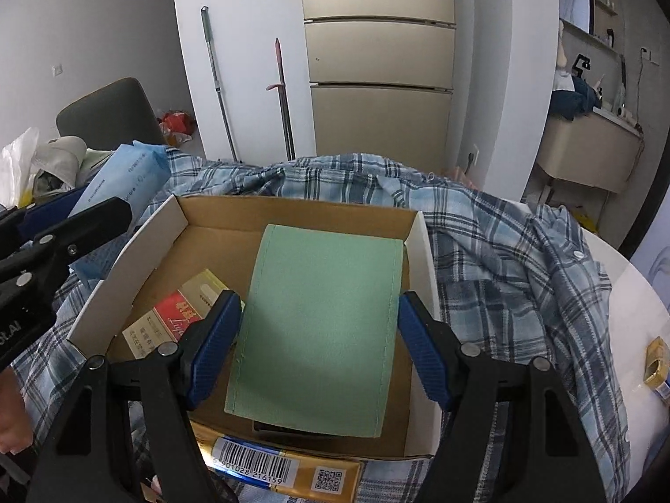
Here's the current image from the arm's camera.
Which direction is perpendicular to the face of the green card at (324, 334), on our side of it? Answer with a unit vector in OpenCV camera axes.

x=0.05, y=-0.41, z=-0.91

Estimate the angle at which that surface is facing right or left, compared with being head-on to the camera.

1° right

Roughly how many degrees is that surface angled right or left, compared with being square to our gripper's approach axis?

2° left

